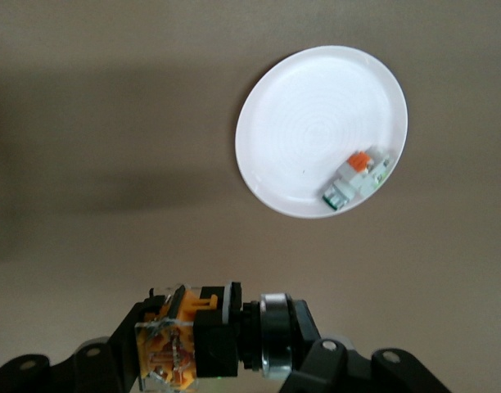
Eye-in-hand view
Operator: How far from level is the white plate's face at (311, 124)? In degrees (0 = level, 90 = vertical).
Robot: 0 deg
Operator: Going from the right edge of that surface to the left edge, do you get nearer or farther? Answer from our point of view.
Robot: Nearer
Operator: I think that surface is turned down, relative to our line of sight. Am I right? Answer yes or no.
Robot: Yes
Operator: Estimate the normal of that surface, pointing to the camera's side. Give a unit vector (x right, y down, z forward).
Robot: x=0.09, y=0.43, z=-0.90
